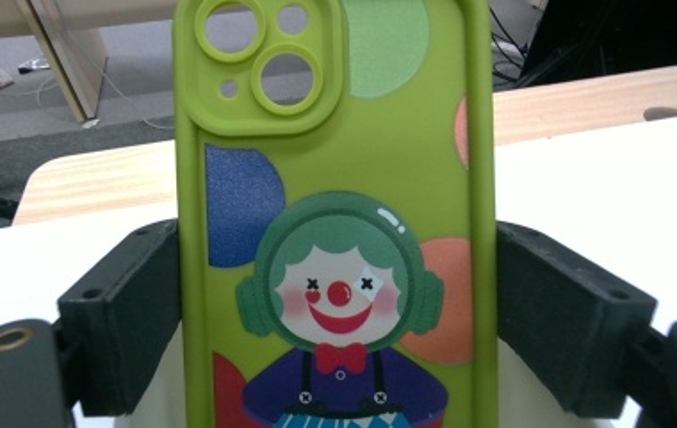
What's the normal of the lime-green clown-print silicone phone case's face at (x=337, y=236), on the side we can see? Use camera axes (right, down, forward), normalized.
x=0.08, y=0.02, z=-1.00
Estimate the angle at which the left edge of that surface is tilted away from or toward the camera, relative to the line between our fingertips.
1 degree away from the camera
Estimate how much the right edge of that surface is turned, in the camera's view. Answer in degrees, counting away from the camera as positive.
4
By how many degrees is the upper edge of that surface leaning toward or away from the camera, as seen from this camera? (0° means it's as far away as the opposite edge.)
4 degrees toward the camera
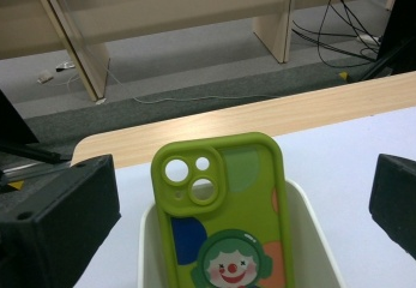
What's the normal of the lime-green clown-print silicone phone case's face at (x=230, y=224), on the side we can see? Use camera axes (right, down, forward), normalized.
x=0.01, y=0.10, z=-0.99
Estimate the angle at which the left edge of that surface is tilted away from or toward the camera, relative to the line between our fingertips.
4 degrees toward the camera
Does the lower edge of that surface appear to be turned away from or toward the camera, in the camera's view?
away from the camera
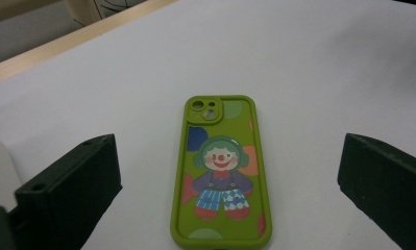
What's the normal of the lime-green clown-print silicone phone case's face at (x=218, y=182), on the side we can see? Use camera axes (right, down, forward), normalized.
x=-0.04, y=-0.63, z=-0.78
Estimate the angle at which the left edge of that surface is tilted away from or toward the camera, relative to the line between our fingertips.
2 degrees away from the camera
